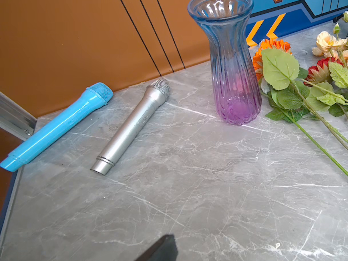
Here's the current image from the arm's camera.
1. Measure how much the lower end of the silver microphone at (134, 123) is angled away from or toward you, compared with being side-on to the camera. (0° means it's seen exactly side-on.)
toward by 19 deg
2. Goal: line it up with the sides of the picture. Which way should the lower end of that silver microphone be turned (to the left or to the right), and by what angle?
turn it right by 36 deg
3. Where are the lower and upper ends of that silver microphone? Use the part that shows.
(98, 172) and (166, 81)
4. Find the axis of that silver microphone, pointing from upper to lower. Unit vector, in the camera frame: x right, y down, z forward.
x=-0.47, y=0.81, z=-0.36
